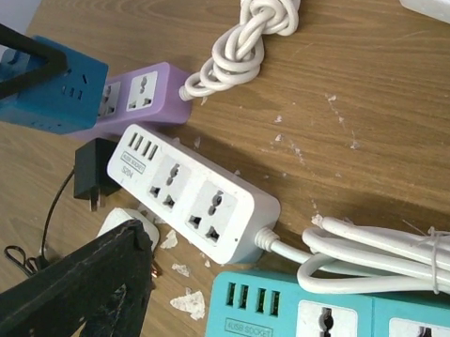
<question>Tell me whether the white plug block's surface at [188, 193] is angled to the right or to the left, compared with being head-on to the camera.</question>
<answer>To the left</answer>
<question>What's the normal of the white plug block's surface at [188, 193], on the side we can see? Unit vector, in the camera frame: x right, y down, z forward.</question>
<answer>[-0.63, -0.21, -0.75]</answer>
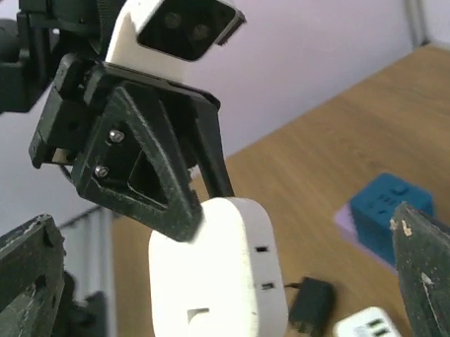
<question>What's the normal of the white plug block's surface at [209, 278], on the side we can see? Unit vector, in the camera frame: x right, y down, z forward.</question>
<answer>[-0.74, -0.09, -0.66]</answer>
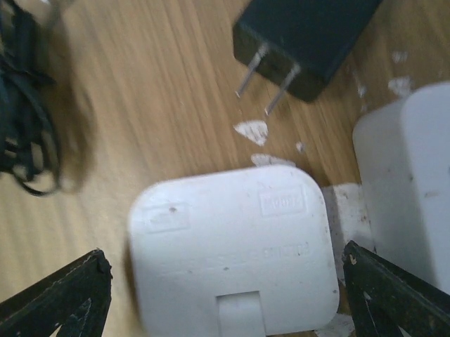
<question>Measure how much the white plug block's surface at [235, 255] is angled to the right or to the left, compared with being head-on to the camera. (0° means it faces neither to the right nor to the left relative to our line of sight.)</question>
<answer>1 degree to the left</answer>
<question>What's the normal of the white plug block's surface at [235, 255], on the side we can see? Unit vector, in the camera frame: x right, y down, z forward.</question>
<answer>[-0.05, -0.02, -1.00]</answer>
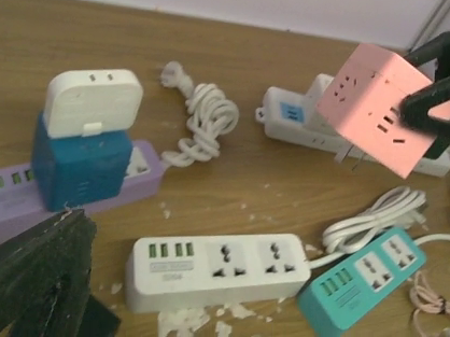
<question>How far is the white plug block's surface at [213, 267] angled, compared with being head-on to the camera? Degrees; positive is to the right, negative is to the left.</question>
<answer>19</answer>
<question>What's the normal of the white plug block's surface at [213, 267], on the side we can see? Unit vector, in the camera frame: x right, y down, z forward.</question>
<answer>[0.31, -0.64, -0.71]</answer>
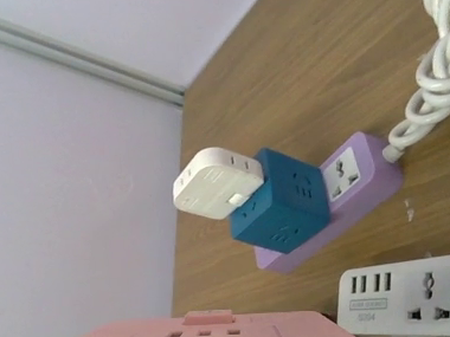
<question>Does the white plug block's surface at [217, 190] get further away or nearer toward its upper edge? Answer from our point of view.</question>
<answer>Nearer</answer>
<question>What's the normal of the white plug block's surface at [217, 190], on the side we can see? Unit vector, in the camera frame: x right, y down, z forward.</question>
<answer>[0.07, 0.78, -0.62]</answer>
